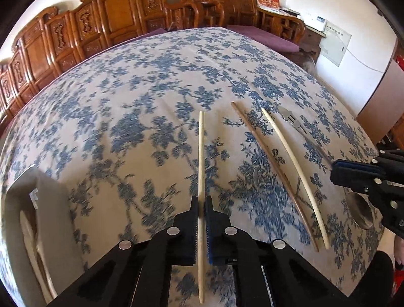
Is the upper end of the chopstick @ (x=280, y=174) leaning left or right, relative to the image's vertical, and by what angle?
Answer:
30° left
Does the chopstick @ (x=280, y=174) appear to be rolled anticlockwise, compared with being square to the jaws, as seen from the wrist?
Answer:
Yes
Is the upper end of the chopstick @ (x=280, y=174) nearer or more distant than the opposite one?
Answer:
More distant
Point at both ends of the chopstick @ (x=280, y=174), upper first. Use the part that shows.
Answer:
(x=231, y=102) and (x=317, y=251)
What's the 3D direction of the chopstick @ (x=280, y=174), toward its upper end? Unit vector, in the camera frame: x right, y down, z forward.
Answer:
[-0.38, -0.80, 0.48]
